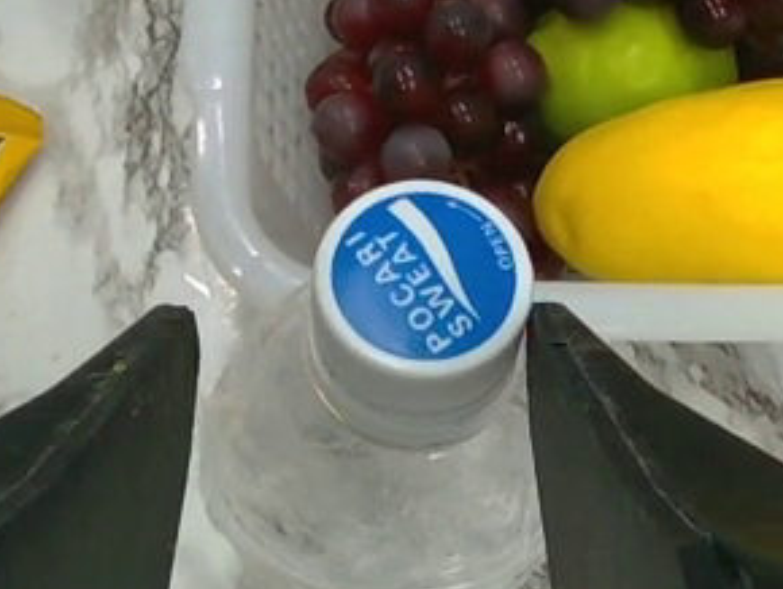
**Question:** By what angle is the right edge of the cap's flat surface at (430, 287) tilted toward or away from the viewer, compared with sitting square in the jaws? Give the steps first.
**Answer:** Normal (right, down, forward): (0.08, -0.42, -0.90)
Line between the fingertips: (1.00, -0.01, -0.01)
Result: 6° away.

